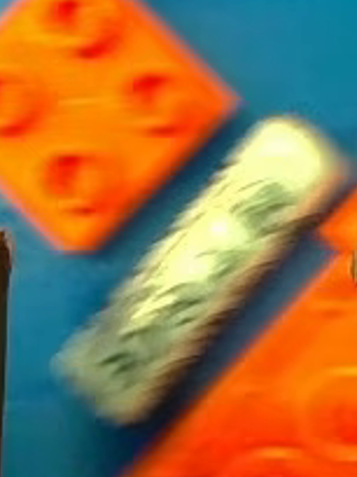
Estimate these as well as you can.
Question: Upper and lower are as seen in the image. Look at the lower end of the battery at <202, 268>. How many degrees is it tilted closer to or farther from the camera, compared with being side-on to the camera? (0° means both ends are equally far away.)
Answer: Closer to the camera by 4°

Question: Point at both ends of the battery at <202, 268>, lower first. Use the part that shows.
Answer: <87, 404> and <317, 130>

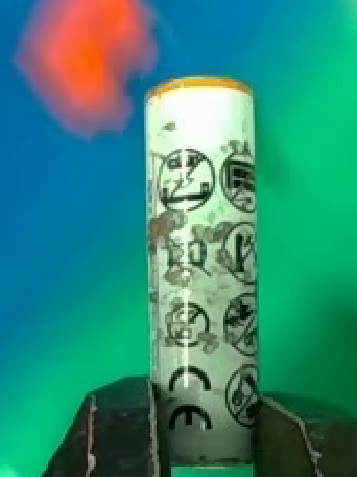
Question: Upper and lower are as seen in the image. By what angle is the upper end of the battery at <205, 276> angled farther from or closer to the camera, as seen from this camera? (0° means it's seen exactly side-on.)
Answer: Farther from the camera by 9°

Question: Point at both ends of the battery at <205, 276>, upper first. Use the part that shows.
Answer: <198, 77> and <211, 464>

